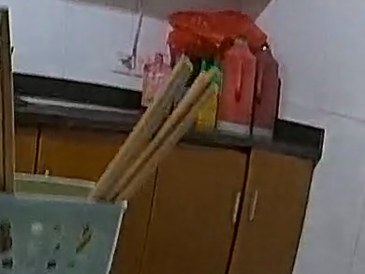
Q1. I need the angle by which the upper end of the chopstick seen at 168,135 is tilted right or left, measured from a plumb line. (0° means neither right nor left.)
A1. right by 28 degrees

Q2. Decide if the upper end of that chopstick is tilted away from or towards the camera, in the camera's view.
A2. towards the camera

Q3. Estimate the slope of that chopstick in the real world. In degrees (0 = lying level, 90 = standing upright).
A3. 62 degrees

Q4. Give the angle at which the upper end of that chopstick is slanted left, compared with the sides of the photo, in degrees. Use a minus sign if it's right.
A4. -36

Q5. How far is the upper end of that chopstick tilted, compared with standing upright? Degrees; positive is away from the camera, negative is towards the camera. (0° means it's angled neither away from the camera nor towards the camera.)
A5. -8

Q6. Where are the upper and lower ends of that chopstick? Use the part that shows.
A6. 214,68 and 120,201

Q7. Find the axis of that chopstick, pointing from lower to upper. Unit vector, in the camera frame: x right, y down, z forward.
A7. [0.61, -0.78, -0.14]

